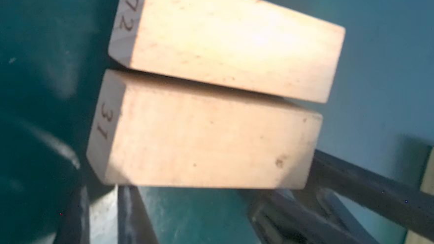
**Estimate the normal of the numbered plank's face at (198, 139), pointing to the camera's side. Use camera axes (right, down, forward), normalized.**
[0.59, 0.40, -0.70]

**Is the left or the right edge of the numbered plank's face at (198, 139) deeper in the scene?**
Right.

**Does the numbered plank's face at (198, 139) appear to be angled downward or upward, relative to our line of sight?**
Down.

